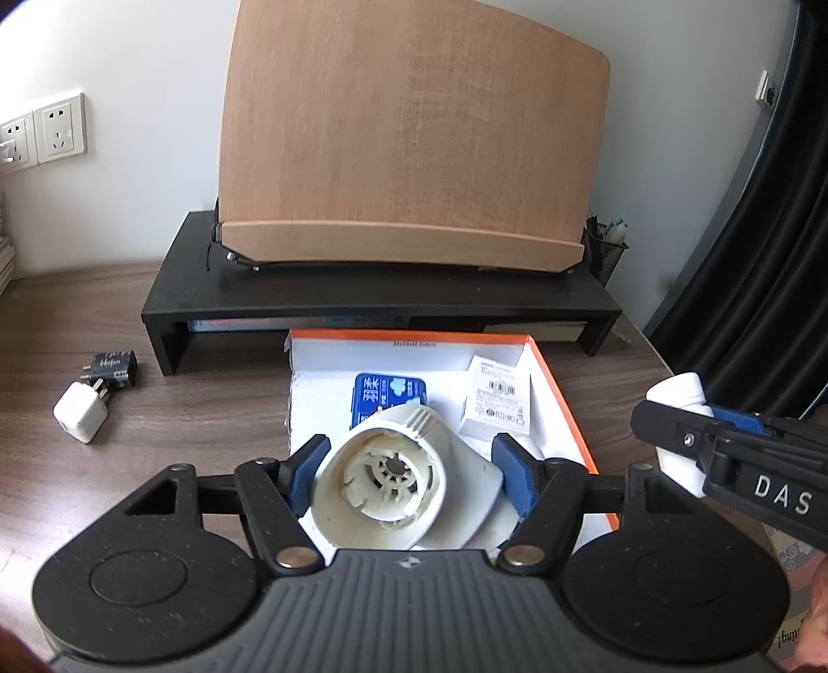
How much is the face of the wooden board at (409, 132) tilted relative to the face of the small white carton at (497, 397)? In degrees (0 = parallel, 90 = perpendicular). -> 74 deg
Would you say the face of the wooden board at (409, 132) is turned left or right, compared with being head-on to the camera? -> Right
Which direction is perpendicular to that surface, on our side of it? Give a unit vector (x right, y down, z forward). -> x=0.28, y=0.46, z=-0.84
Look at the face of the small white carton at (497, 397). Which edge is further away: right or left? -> Right
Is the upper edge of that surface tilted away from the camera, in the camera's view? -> Yes
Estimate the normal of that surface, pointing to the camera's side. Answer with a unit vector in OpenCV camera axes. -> x=0.20, y=-0.73, z=-0.66
